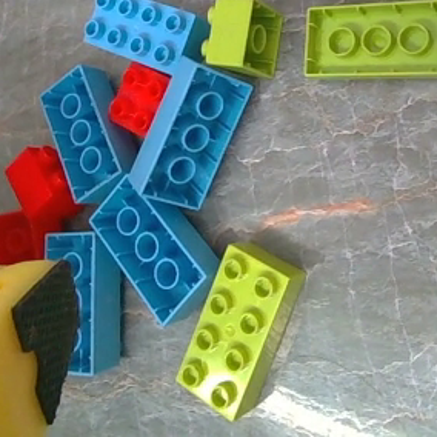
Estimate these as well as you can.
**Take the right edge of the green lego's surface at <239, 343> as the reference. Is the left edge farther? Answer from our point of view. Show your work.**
Normal (right, down, forward): x=-0.51, y=0.03, z=-0.86
Result: yes

